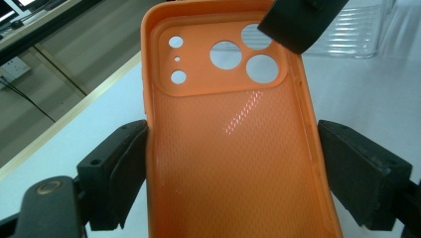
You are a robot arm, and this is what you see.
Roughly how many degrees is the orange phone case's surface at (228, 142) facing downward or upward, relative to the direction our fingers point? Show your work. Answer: Normal (right, down, forward): [0.00, -0.23, -0.97]
Fingers: [0.00, -0.32, 0.95]
Result: Up by 32 degrees.
